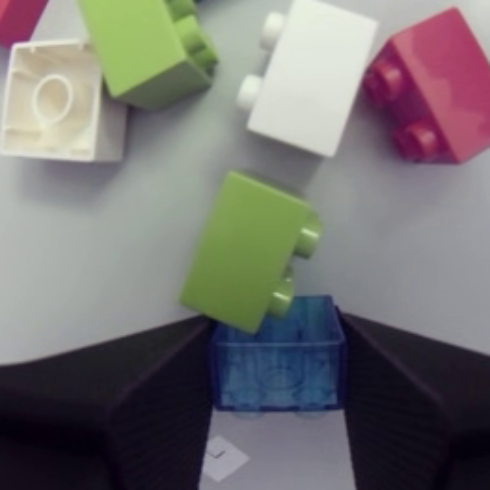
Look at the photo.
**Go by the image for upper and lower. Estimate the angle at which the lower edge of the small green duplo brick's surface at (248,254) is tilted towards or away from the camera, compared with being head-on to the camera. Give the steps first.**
Normal (right, down, forward): (-0.11, 0.18, -0.98)
Result: 12° away from the camera

